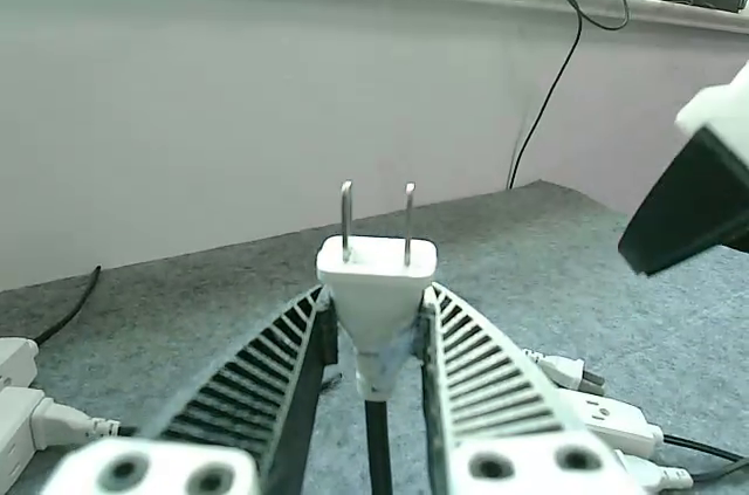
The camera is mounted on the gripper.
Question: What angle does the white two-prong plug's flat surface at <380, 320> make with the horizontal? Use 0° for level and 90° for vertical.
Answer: 81°

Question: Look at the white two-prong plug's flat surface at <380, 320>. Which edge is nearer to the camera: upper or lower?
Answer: upper

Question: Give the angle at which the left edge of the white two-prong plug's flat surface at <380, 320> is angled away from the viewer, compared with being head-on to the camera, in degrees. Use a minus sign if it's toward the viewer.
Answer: 6

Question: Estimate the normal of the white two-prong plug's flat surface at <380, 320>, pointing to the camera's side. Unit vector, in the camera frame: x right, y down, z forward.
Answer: x=-0.09, y=0.54, z=-0.83

